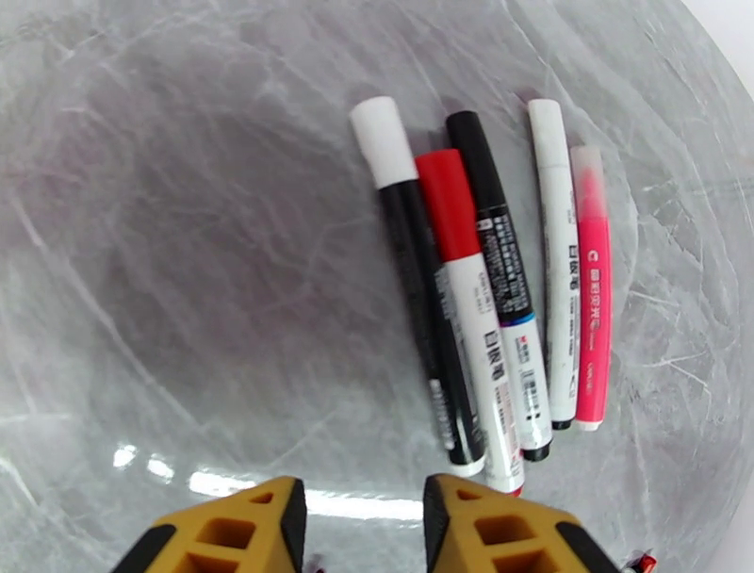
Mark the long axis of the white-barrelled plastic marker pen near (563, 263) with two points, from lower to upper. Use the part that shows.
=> (557, 429) and (542, 99)
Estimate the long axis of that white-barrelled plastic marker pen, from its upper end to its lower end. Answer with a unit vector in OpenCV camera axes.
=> x=0.05, y=1.00, z=0.03
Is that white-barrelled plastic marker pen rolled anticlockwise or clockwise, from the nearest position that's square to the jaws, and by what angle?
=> 3° anticlockwise
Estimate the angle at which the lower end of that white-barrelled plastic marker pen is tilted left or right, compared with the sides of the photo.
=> 3° right
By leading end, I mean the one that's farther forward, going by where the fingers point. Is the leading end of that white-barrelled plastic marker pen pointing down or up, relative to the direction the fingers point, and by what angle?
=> 66° up
